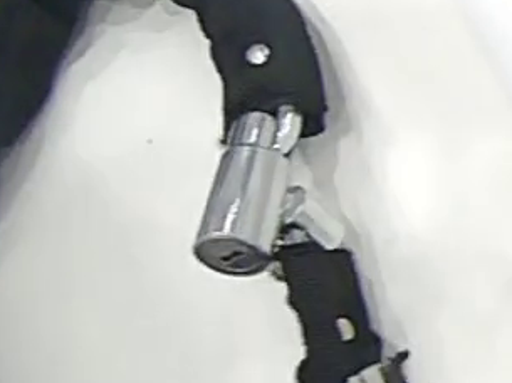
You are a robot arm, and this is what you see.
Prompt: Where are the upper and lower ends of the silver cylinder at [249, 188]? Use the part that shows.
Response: [270, 102] and [229, 274]

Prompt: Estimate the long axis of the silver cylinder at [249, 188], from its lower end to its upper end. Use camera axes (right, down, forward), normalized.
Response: x=0.17, y=-0.77, z=0.61

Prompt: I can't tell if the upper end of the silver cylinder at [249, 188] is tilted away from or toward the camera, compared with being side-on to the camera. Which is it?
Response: Away from the camera.

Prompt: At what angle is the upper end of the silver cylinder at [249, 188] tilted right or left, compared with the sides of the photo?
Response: Right by 13 deg.

